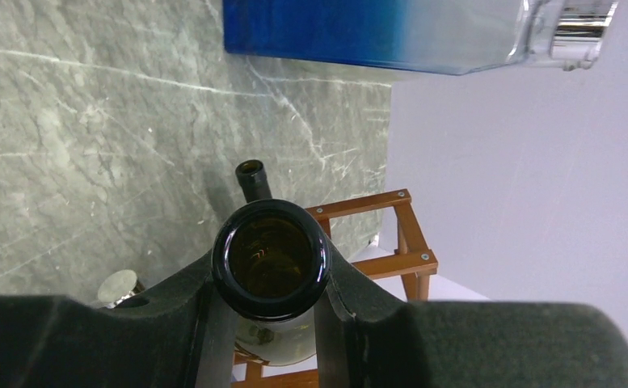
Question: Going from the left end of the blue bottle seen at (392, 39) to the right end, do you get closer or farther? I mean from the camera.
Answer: Closer.

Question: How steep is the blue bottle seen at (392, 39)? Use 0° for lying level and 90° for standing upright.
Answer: 89°.

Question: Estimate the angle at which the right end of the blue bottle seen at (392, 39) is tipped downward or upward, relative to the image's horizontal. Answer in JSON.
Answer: {"direction": "down", "degrees": 2}

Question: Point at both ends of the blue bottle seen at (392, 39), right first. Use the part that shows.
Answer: (601, 47) and (224, 32)

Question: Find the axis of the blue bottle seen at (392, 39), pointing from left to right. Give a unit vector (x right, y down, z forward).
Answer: [0.76, 0.31, -0.57]

